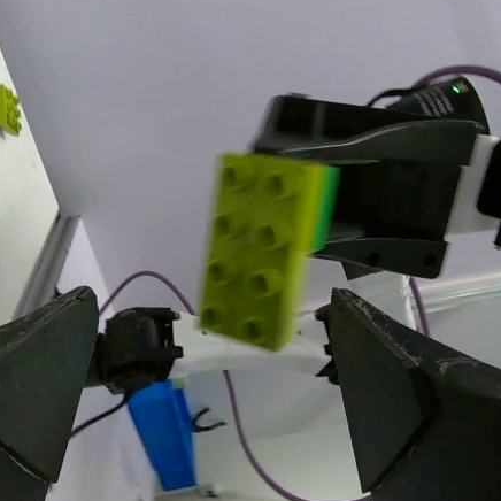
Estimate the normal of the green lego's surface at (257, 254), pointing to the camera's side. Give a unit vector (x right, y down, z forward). x=-0.34, y=0.14, z=-0.93
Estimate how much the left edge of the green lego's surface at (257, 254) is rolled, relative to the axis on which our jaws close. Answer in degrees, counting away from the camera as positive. 22
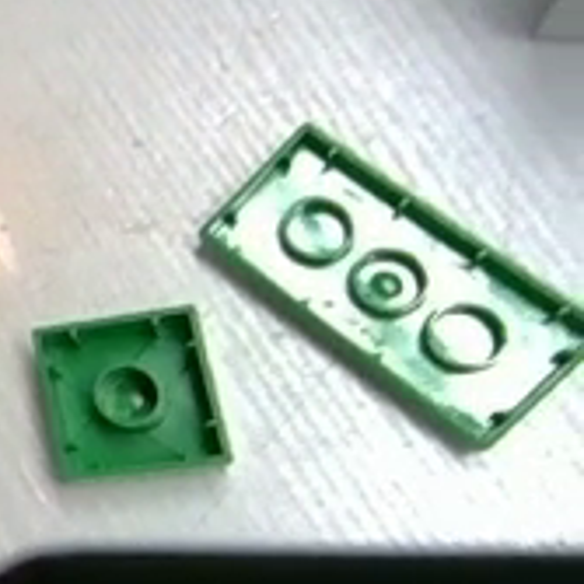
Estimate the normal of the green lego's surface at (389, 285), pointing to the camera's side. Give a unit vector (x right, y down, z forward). x=0.05, y=-0.14, z=-0.99
